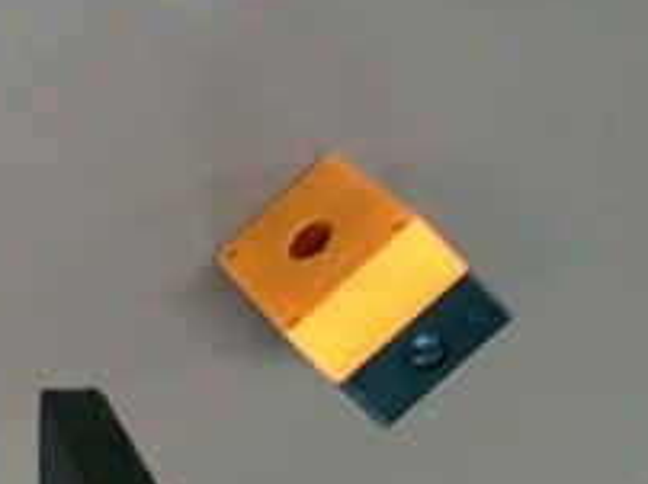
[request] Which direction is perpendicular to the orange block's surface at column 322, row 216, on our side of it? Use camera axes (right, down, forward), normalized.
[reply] (-0.55, -0.58, -0.60)
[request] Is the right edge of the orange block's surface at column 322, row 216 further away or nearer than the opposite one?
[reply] Nearer
